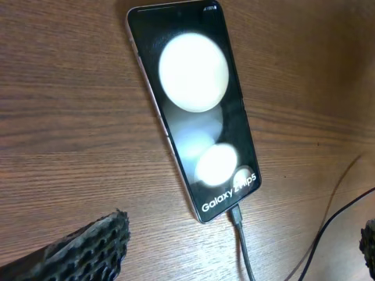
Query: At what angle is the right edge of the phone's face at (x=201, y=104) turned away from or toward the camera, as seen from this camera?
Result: 28° away
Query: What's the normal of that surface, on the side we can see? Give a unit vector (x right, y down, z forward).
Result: [0.42, 0.14, -0.90]
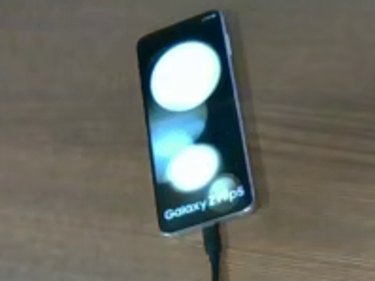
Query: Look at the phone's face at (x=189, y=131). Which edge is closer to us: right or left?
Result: right
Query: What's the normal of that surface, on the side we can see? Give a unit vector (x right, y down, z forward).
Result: [-0.48, -0.44, -0.76]
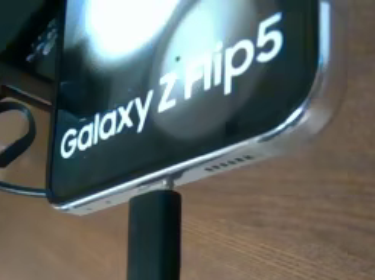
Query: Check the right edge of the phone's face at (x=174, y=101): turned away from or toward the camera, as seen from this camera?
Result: toward
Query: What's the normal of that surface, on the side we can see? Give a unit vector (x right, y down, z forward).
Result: [-0.66, -0.30, -0.69]
